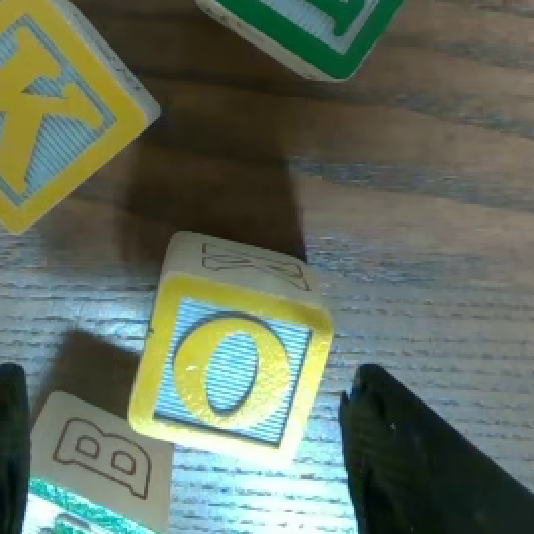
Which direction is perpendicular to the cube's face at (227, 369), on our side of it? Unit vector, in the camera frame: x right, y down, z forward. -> (0.09, 0.28, -0.96)
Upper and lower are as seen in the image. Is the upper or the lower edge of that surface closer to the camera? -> the upper edge
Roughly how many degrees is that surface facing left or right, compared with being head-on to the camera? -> right by 2°
